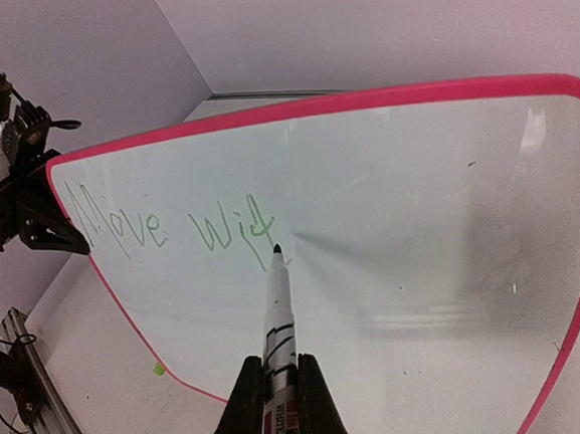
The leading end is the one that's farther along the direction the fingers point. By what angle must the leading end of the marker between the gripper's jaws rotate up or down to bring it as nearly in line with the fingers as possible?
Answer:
turn it 4° up
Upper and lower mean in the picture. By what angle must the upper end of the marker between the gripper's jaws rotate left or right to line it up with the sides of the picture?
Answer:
turn it 1° right
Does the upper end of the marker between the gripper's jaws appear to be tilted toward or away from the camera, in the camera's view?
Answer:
away from the camera
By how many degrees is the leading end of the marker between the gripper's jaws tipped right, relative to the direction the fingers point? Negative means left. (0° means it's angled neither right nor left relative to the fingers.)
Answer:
-1
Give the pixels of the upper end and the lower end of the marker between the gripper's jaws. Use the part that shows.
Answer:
(278,244) and (282,433)
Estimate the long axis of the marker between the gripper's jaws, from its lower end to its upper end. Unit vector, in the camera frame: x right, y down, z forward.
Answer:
(-0.04, -0.44, 0.90)
